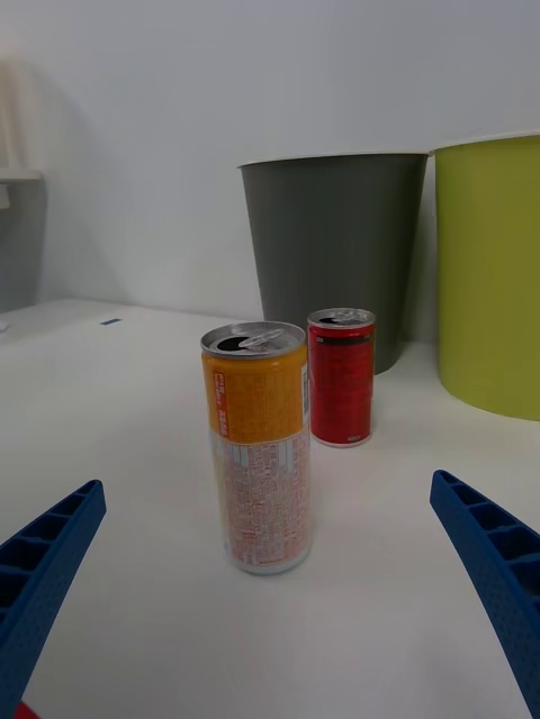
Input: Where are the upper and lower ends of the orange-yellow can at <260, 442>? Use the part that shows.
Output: <248, 322> and <272, 573>
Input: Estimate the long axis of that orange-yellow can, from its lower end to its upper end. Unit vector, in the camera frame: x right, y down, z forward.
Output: (-0.07, -0.94, -0.35)
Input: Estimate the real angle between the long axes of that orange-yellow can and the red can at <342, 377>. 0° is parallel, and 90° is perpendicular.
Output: 1°
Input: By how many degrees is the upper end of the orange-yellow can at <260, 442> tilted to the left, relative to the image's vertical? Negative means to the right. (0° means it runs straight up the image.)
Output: 5
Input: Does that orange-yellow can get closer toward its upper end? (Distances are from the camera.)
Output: Yes
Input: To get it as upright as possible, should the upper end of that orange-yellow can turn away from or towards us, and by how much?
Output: Turn it 1° towards us
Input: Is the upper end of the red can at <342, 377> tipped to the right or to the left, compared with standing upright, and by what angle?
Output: 0°
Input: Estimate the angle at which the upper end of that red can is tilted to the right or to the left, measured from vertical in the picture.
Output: 0°
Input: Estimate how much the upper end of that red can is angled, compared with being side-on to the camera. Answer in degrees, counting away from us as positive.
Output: -24
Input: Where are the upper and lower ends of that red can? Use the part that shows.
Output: <342, 308> and <342, 446>
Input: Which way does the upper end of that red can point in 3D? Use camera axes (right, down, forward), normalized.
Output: (-0.06, -0.93, -0.36)
